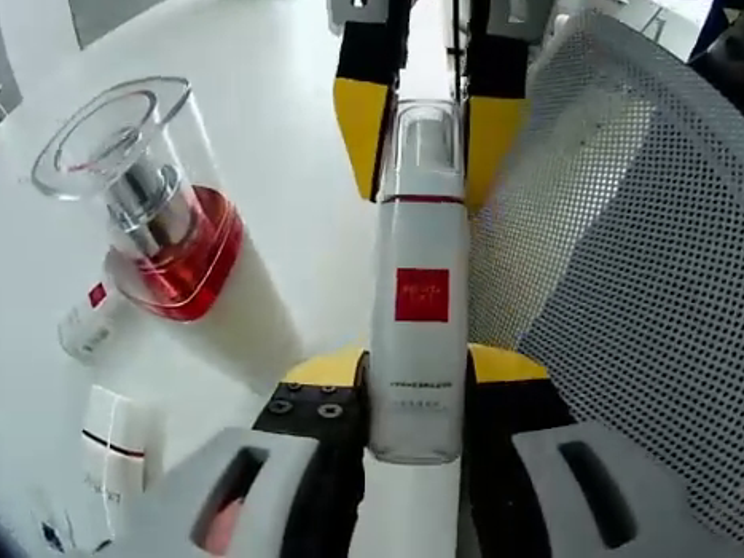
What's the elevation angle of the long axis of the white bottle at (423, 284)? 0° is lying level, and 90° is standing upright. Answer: 18 degrees.
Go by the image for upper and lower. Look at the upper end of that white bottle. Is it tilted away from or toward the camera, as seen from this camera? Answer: Away.
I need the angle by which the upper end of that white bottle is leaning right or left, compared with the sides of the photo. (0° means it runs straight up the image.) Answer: Right by 2 degrees.
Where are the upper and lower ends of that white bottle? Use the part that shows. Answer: (426, 103) and (415, 464)
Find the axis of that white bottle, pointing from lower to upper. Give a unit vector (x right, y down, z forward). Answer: [0.07, -0.98, 0.19]
